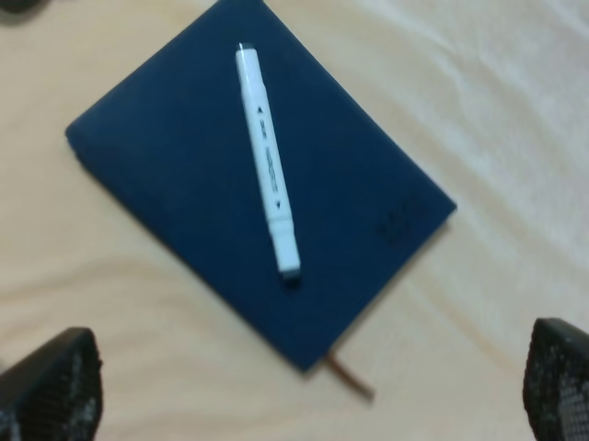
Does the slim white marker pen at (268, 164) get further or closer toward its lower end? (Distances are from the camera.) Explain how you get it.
Ends: lower (291, 279); upper (243, 43)
Axis, upper to lower (right, down, forward): [0.20, 0.98, -0.09]
Result: closer
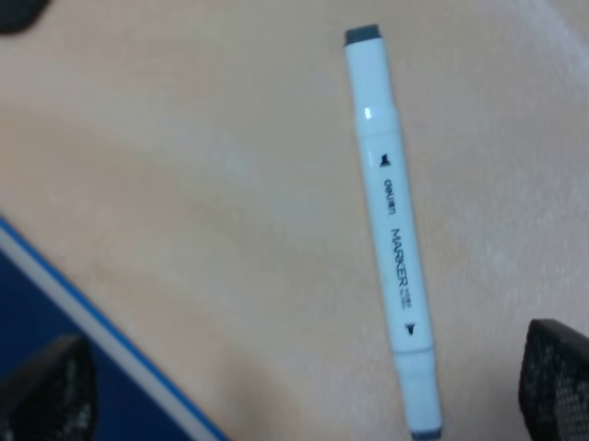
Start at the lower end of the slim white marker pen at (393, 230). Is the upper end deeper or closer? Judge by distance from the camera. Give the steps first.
Ends: upper (360, 27); lower (429, 439)
Axis, lower to upper (right, down, forward): [-0.19, -0.97, -0.13]
Result: closer
